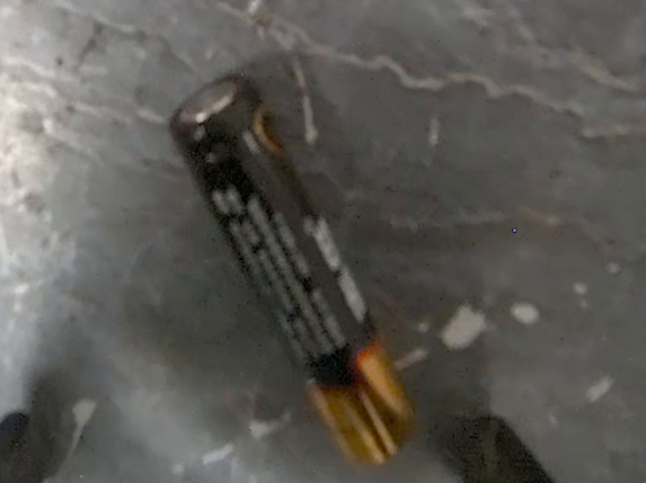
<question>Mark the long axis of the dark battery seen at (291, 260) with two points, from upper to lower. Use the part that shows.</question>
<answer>(203, 87) and (391, 458)</answer>
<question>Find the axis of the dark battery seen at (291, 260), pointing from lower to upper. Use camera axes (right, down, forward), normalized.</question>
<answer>(-0.42, -0.78, -0.46)</answer>
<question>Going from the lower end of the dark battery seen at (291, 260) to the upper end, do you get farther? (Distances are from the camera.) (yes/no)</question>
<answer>No.</answer>
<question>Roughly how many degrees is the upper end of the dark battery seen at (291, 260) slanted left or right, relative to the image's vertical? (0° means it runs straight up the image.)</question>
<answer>Left by 27°.</answer>
